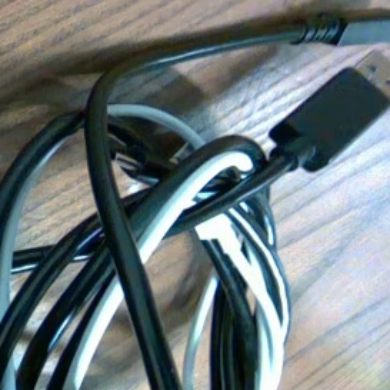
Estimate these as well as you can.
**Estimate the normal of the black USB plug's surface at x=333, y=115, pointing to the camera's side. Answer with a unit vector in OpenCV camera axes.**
[0.51, -0.25, -0.83]

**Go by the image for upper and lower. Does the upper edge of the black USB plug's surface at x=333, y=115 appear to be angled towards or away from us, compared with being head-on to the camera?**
Away

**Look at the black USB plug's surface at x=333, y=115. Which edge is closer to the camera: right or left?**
Left

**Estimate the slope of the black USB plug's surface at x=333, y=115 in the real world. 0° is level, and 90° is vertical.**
37 degrees

